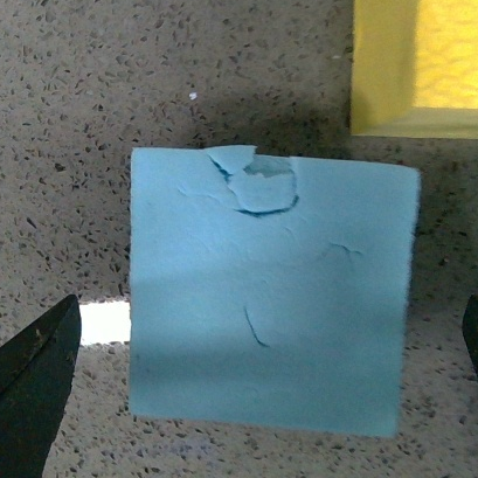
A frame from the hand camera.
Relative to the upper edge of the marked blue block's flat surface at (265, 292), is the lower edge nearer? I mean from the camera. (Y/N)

N

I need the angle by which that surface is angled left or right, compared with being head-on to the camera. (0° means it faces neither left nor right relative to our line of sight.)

0 deg

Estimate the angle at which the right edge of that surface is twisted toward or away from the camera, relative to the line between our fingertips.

5 deg toward the camera

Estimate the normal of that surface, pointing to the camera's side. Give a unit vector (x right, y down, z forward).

x=-0.05, y=0.12, z=-0.99

